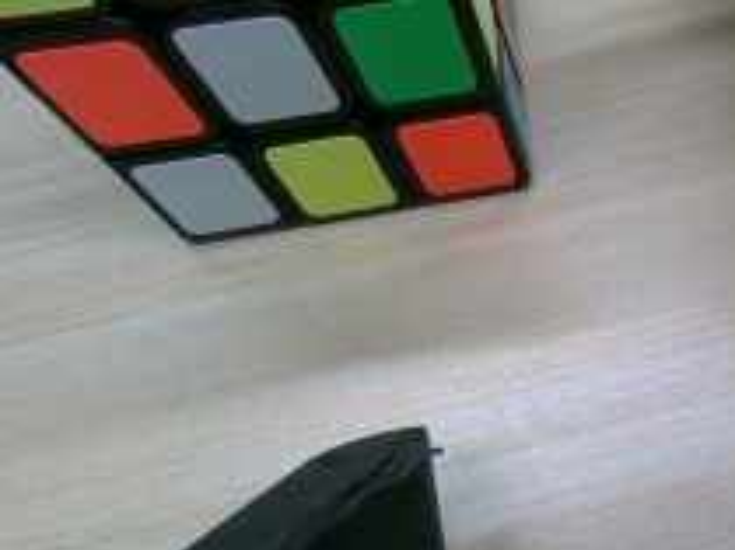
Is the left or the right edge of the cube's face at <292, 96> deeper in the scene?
Left.

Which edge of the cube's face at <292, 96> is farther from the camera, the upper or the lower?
Lower.

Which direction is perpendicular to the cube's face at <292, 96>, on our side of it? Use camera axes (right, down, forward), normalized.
x=-0.10, y=0.76, z=-0.64

